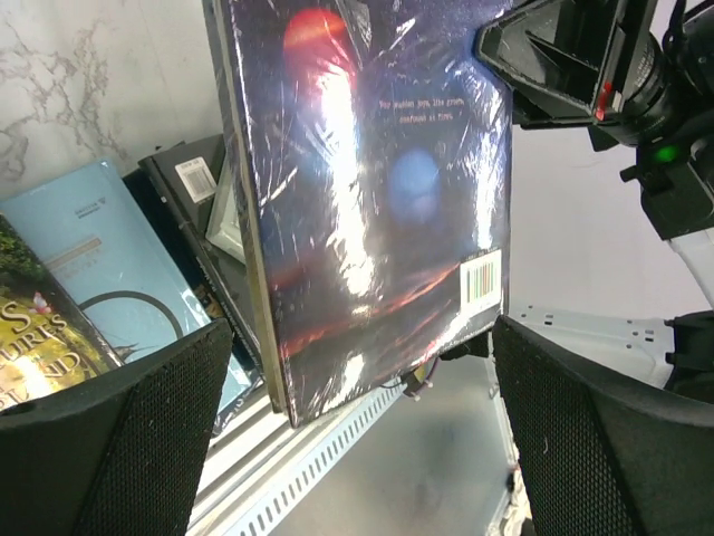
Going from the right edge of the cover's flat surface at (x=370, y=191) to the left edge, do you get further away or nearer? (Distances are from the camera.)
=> nearer
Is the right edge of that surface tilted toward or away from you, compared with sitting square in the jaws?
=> away
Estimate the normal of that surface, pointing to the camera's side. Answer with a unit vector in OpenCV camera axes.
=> [0.60, 0.15, -0.79]
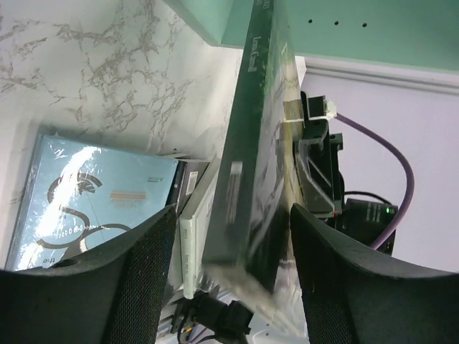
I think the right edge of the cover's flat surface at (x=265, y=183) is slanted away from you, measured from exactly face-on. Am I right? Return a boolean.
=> true
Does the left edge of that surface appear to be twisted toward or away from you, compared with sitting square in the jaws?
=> toward
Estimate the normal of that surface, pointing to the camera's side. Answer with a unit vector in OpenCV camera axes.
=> [0.93, -0.05, -0.37]
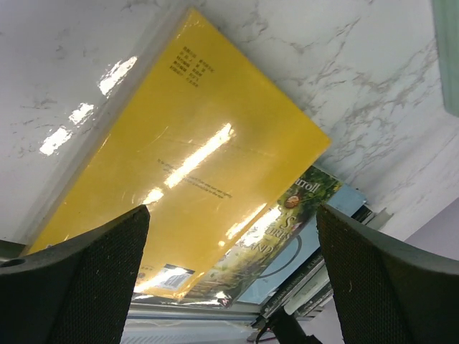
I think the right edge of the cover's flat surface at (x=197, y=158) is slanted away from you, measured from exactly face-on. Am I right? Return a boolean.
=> true
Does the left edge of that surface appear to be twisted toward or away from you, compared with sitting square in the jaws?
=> toward
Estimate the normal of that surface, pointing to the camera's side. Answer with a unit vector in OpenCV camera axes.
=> [0.33, 0.54, -0.77]
